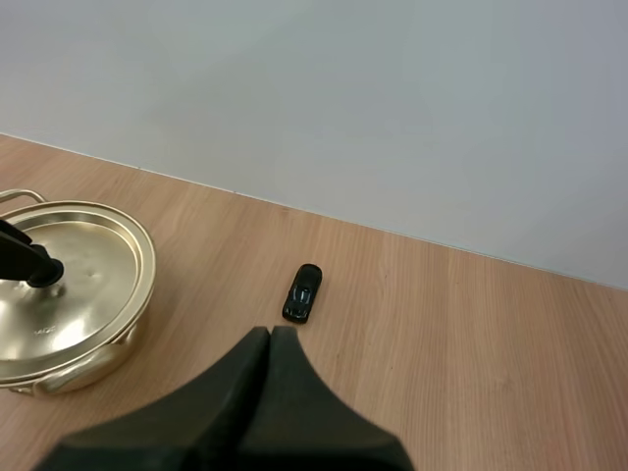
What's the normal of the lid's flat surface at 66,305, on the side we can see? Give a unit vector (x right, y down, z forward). x=0.17, y=-0.60, z=-0.78
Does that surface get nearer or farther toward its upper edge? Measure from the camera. farther
